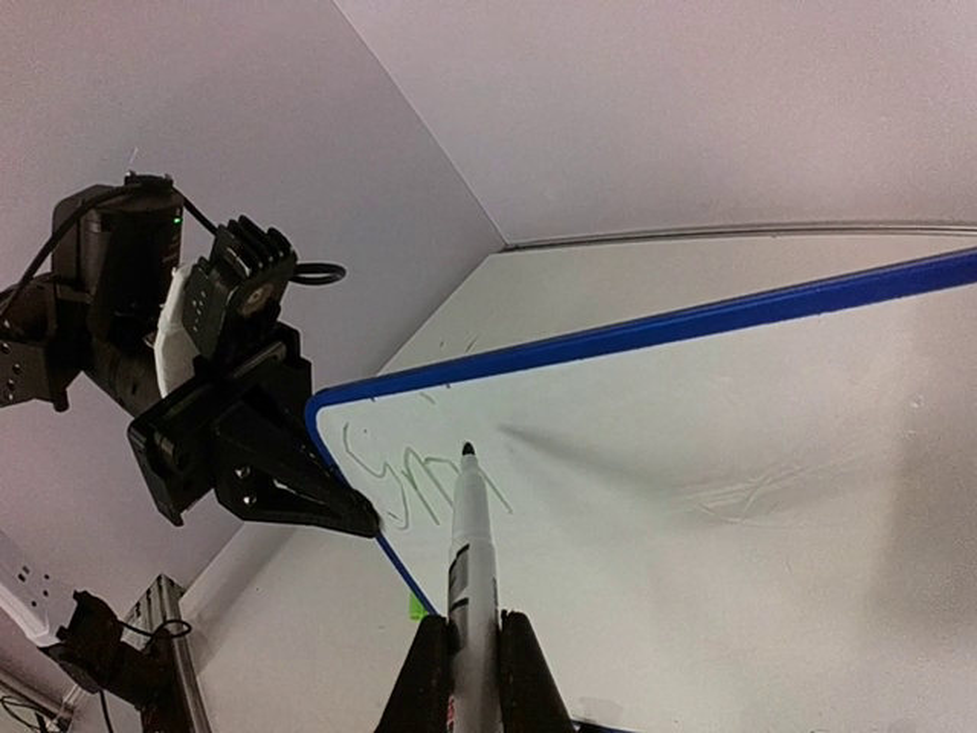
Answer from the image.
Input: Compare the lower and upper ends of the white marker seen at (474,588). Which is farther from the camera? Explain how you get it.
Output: Ends: upper (469,443); lower (478,732)
Axis, lower to upper (right, down, forward): (-0.05, -0.44, 0.90)
Result: the upper end
